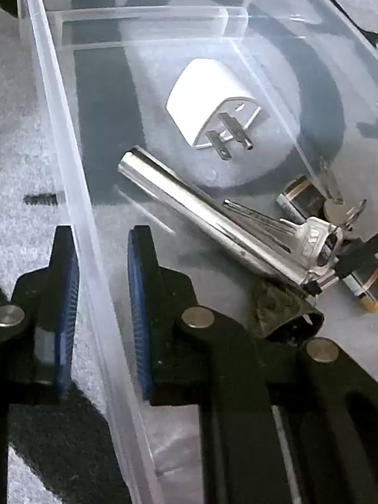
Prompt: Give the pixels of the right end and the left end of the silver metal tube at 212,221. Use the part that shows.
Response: 299,286 and 123,155

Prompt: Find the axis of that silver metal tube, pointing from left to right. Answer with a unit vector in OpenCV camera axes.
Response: x=0.79, y=0.61, z=-0.01

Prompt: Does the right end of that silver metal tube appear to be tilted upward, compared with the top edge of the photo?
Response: No.

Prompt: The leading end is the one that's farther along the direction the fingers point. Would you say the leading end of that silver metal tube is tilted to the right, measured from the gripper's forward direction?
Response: No.

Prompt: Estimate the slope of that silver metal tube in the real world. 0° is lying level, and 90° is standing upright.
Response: 1 degree.

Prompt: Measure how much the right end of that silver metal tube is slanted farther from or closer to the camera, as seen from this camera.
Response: Closer to the camera by 1 degree.

